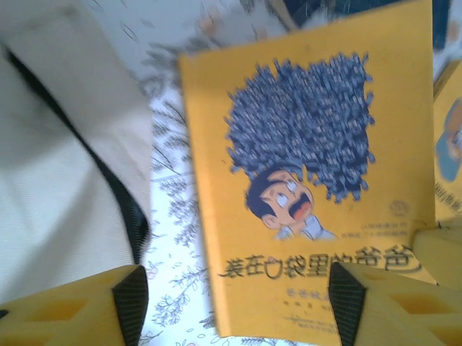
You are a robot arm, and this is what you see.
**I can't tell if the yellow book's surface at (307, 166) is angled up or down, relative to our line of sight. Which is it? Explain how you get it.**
Normal (right, down, forward): [-0.35, 0.17, -0.92]
Result: down

